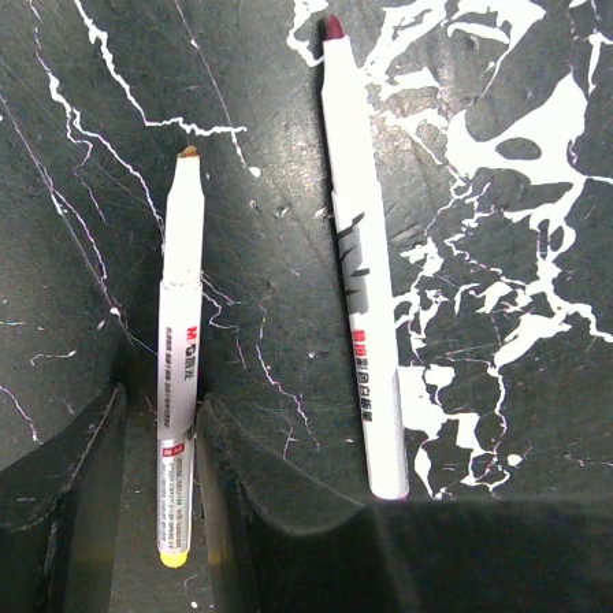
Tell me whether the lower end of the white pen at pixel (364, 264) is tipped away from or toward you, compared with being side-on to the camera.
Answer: Away.
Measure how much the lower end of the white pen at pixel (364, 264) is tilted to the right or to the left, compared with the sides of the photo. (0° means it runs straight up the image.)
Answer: Right by 7 deg.
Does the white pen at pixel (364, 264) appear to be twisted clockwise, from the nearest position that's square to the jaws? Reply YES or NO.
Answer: NO
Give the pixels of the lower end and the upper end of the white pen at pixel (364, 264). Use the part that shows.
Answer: (391, 498) and (334, 15)
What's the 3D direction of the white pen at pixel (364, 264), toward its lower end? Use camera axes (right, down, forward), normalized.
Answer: (0.16, 0.87, 0.47)
